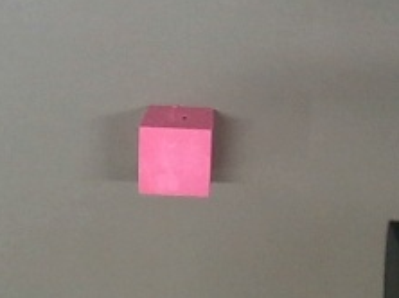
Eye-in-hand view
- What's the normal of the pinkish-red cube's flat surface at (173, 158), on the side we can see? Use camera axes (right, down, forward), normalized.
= x=-0.07, y=0.34, z=-0.94
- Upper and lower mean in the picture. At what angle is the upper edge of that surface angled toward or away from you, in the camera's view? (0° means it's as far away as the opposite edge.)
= 21 deg toward
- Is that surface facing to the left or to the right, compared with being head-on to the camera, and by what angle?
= 6 deg left
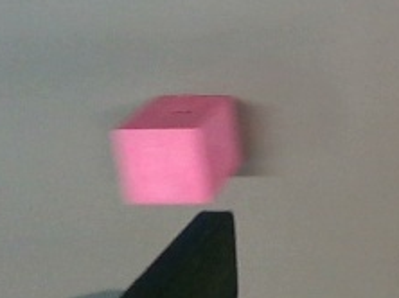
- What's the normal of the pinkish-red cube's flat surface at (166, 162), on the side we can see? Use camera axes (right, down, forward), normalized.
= x=-0.40, y=0.43, z=-0.81
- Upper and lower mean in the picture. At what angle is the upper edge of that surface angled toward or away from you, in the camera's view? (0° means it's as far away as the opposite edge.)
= 29 deg toward
